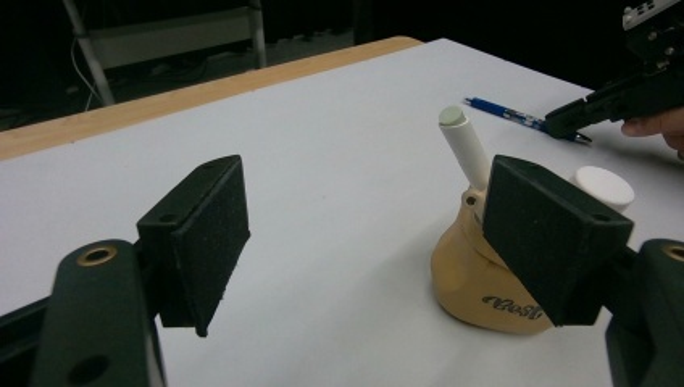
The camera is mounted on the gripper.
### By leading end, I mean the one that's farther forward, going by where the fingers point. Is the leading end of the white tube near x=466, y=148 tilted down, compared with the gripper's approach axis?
Yep.

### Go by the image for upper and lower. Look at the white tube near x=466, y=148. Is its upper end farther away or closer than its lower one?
Closer.

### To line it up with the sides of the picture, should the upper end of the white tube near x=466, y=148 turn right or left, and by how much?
Turn it 26 deg right.

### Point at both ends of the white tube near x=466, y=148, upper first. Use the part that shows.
x=446, y=107 and x=485, y=189

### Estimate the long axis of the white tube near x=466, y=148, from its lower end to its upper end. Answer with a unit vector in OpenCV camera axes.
(-0.54, -0.61, -0.59)

